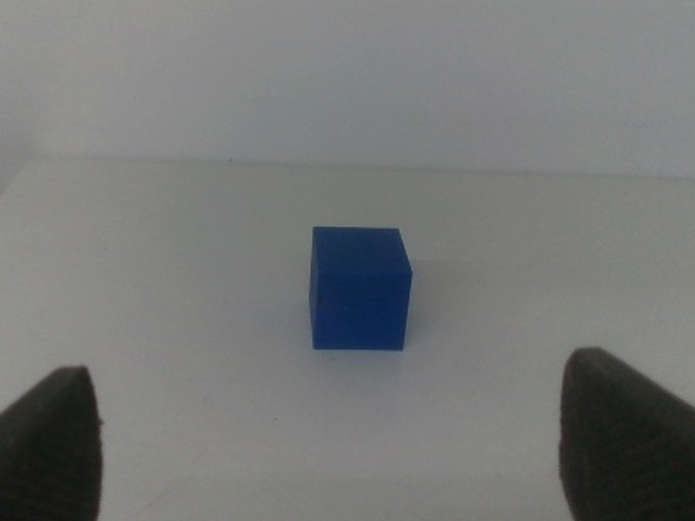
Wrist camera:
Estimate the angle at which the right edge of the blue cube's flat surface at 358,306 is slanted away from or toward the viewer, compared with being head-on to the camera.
away by 5°
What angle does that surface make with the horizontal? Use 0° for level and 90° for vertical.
84°
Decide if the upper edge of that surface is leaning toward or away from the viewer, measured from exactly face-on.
toward
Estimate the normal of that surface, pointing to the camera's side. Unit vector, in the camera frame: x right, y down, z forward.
(0.06, 0.59, -0.81)
